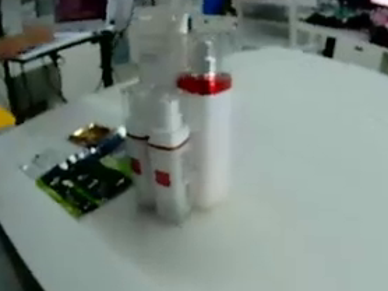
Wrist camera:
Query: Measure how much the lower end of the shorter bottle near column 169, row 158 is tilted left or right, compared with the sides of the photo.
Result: 2 degrees right.
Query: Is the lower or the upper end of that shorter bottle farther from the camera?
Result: Lower.
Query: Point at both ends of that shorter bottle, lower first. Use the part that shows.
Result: column 172, row 223 and column 167, row 94
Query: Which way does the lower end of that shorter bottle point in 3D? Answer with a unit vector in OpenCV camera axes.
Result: [0.00, 0.91, 0.41]
